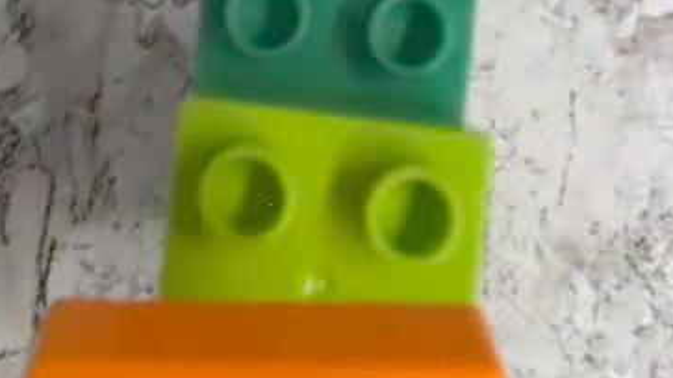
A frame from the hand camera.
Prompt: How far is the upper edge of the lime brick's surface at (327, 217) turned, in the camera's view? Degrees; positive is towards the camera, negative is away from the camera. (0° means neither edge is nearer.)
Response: 7

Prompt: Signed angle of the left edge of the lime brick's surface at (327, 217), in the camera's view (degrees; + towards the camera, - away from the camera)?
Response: 1

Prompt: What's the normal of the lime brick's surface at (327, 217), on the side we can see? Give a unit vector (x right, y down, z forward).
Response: (0.02, 0.11, -0.99)

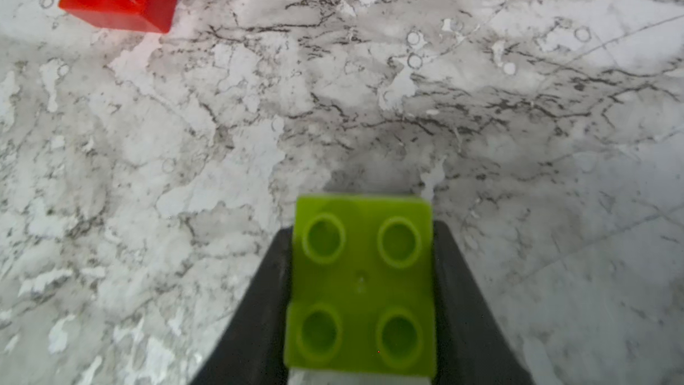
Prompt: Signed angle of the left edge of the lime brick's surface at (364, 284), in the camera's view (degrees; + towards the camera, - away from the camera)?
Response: -3

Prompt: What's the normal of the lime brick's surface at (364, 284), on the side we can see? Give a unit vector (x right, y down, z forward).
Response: (-0.10, 0.02, -1.00)

